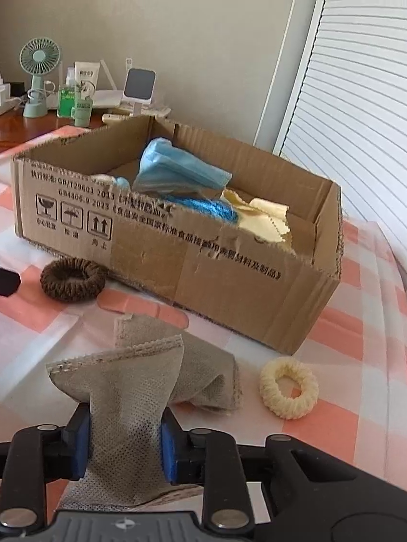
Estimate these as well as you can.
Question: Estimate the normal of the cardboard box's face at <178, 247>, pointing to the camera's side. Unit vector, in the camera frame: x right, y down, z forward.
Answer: x=-0.32, y=0.50, z=-0.81

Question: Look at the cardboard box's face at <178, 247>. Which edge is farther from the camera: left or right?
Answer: the left edge

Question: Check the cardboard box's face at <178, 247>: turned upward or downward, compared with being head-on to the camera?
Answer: down

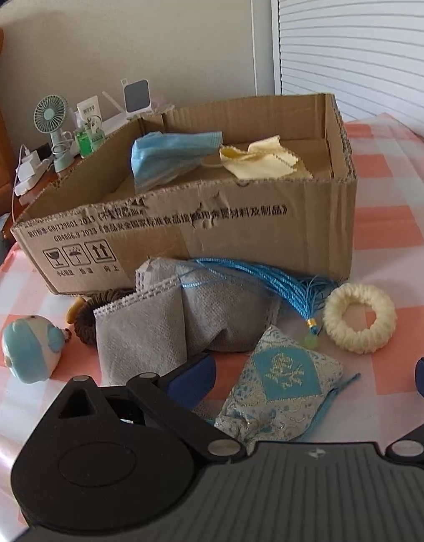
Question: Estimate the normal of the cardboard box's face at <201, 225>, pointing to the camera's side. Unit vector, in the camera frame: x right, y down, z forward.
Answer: x=-0.19, y=0.70, z=-0.69

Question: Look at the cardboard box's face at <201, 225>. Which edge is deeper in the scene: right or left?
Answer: the left edge

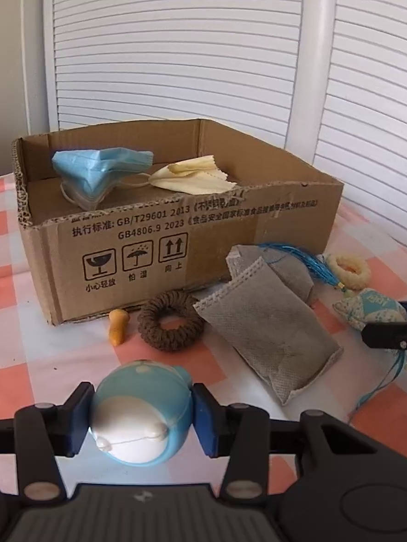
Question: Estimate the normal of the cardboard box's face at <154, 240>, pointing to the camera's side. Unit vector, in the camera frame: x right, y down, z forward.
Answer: x=0.49, y=0.57, z=-0.66

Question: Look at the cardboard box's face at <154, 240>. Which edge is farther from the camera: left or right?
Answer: the right edge

